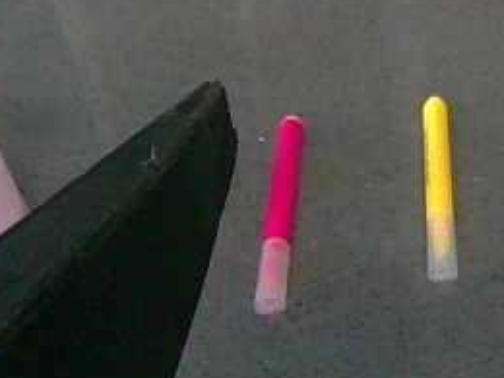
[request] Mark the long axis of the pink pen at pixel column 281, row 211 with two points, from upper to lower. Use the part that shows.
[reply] column 294, row 117 and column 267, row 313
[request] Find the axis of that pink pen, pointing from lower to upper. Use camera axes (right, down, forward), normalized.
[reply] x=0.11, y=-0.73, z=0.68
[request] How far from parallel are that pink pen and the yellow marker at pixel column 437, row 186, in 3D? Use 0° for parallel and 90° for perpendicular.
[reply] 3°
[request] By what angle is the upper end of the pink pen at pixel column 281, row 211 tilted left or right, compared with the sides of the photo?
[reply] right by 8°
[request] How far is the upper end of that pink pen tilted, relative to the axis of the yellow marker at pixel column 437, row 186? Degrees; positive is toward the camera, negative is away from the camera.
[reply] -2
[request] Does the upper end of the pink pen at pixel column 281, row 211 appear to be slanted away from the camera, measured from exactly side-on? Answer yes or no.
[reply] yes
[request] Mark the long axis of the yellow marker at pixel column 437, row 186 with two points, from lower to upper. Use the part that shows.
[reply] column 441, row 281 and column 434, row 97
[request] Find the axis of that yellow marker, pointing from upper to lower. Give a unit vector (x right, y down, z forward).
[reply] x=-0.14, y=0.74, z=-0.65
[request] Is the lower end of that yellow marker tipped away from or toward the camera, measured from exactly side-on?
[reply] toward the camera
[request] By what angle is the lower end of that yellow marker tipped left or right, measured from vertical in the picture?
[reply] right by 2°
